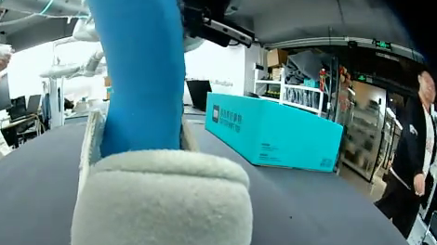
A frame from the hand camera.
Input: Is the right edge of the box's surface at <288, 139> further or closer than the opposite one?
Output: further
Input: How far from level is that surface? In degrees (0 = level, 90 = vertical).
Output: 90 degrees
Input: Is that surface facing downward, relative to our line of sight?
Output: yes
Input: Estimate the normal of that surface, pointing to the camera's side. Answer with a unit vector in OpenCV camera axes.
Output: [0.34, 0.18, -0.92]
